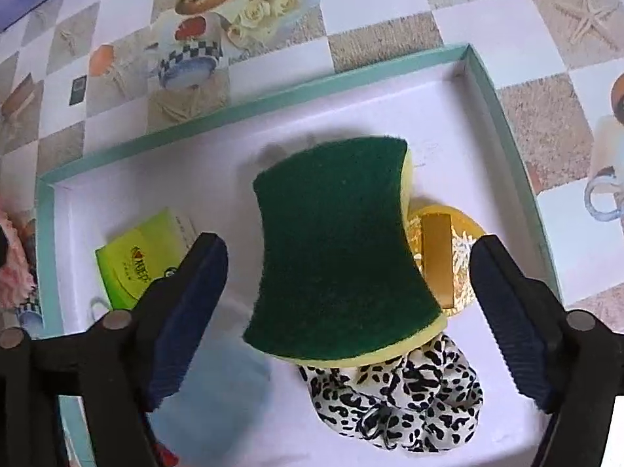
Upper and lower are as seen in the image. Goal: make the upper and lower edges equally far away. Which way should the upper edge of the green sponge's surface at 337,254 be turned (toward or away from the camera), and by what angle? Turn it toward the camera by 21 deg.
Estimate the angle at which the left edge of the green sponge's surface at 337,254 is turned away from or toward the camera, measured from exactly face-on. Away by 18 deg.
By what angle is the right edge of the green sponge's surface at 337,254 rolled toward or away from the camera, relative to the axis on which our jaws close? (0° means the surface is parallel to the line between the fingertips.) Toward by 16 deg.
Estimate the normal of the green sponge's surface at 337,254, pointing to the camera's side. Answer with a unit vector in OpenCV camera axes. (-0.34, -0.39, -0.85)
